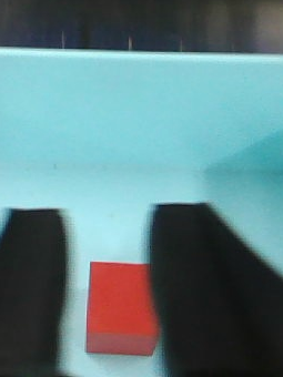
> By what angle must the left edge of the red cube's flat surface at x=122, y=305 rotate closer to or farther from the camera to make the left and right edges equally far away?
Turn it 4 deg farther from the camera.
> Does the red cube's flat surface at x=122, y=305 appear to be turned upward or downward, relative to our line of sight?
Up.
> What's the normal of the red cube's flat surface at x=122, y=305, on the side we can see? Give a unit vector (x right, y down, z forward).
(0.09, -0.49, -0.87)
